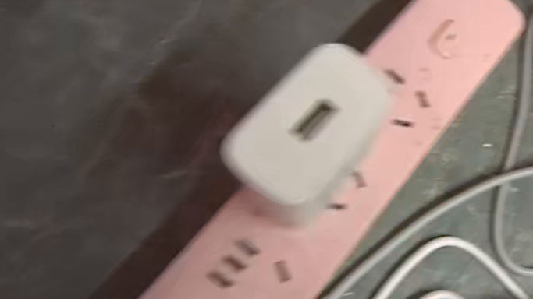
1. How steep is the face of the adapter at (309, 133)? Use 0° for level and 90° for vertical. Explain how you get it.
Normal (right, down, forward): [-0.06, -0.24, -0.97]
Up: [-0.07, -0.24, -0.97]
Result: 0°
